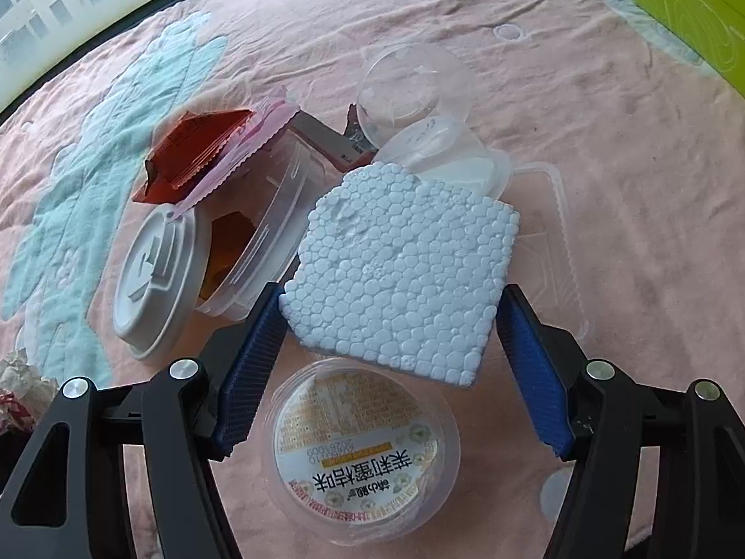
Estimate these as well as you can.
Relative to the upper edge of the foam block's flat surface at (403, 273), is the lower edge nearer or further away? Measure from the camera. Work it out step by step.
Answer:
Normal (right, down, forward): x=-0.14, y=-0.36, z=-0.92
Result: Nearer
